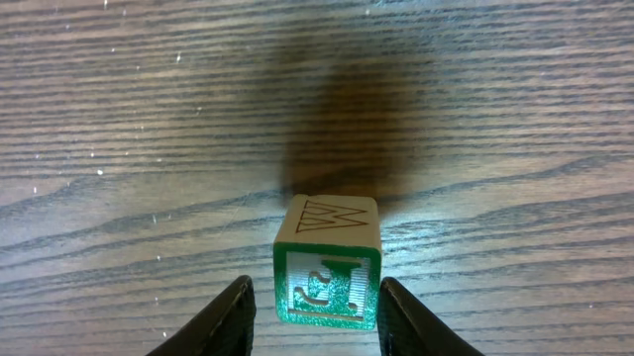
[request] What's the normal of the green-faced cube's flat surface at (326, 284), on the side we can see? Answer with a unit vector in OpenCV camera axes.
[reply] x=-0.11, y=0.28, z=-0.95
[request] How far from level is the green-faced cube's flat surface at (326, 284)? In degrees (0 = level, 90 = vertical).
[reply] 6°
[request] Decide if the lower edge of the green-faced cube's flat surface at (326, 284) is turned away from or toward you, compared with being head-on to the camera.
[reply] away
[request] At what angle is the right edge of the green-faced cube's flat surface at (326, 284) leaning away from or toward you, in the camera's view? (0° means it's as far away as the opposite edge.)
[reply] toward by 6°
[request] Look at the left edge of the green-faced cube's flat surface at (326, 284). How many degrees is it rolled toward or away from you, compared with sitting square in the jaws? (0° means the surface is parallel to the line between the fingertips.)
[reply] away by 6°
